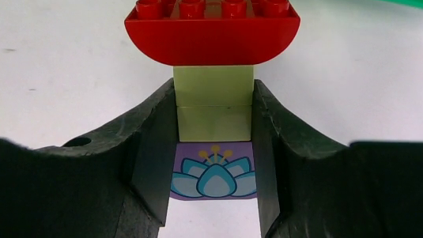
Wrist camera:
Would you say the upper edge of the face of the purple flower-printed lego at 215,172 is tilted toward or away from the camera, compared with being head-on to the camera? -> toward
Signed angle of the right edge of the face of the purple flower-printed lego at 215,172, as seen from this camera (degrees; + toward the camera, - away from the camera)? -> -2
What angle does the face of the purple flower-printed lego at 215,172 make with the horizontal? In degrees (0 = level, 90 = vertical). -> 3°
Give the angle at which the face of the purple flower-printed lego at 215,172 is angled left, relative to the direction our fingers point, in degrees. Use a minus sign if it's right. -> -4
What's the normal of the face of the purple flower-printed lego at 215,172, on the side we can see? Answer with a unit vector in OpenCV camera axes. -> x=0.01, y=0.58, z=-0.82
